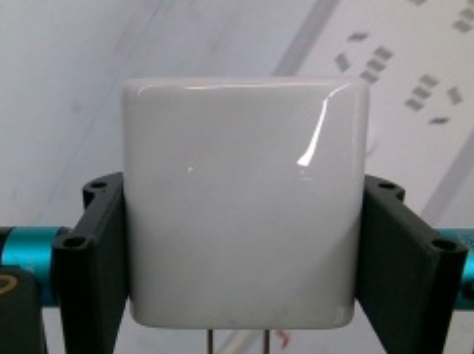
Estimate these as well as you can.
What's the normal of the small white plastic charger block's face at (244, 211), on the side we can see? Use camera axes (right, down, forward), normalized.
[0.06, 0.12, -0.99]
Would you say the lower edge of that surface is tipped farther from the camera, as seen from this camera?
Yep.
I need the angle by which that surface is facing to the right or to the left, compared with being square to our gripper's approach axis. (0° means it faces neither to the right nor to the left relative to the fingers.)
To the left by 2°.
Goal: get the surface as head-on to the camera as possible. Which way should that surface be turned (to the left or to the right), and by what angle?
Turn it to the left by 4°.
